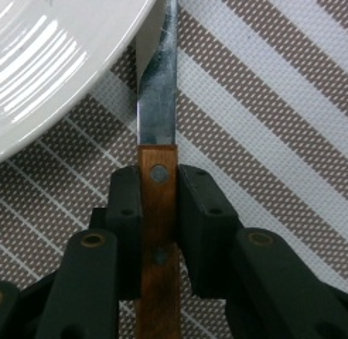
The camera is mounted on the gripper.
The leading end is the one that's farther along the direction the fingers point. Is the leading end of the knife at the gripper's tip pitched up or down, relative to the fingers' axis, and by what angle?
71 degrees up
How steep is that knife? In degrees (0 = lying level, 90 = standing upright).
4 degrees
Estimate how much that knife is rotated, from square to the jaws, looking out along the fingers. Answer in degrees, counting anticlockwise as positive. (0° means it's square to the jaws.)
1
